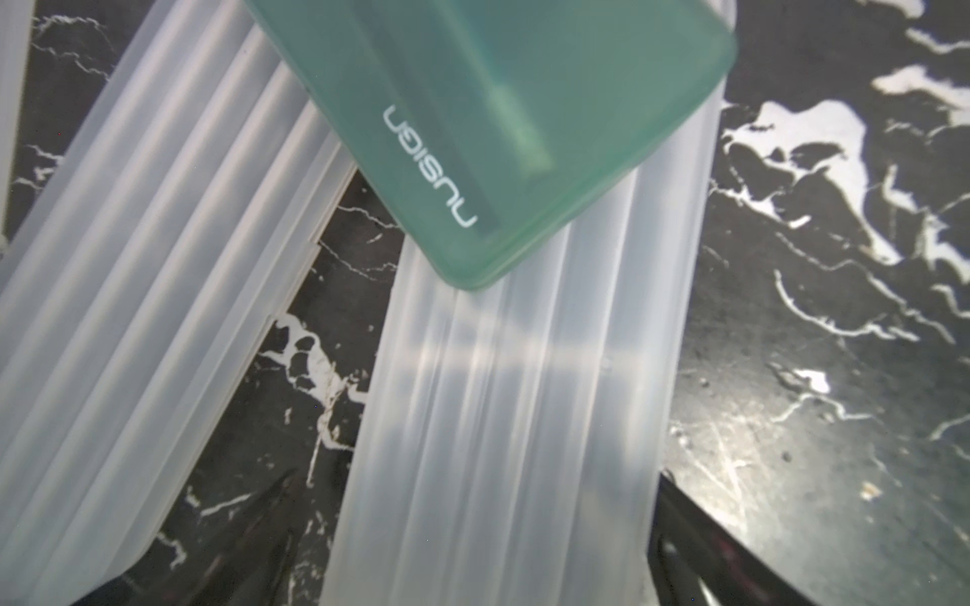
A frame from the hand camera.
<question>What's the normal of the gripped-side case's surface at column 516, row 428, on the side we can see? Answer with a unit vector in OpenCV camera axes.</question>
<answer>[-0.05, -0.08, -1.00]</answer>
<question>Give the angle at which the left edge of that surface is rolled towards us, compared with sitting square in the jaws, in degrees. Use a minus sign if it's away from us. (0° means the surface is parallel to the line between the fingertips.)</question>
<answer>-4</answer>
